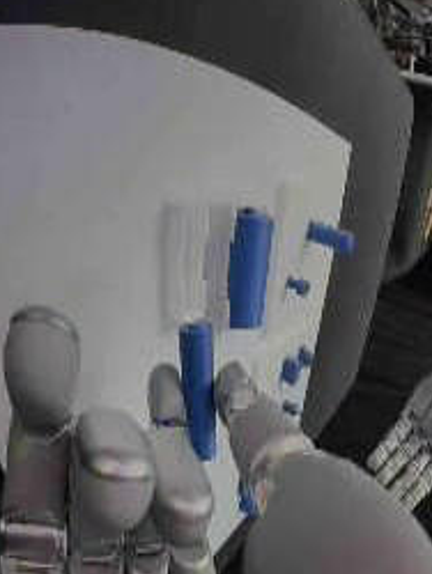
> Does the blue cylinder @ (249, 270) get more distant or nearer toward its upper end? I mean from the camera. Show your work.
Ends: upper (253, 211); lower (244, 328)
Axis, lower to upper (right, down, forward): (0.06, -0.97, -0.21)
Result: Nearer
